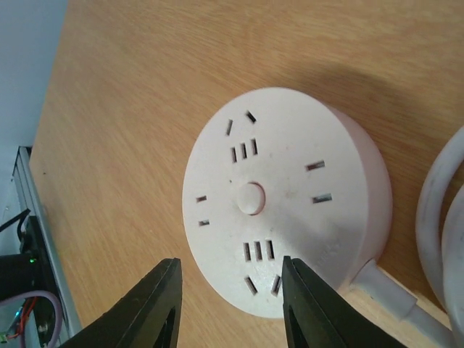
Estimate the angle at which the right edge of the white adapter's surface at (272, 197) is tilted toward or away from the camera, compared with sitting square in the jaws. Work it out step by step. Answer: Normal (right, down, forward): (-0.68, -0.09, -0.73)
Line between the fingertips: (1.00, 0.00, 0.00)
Result: Toward by 42°
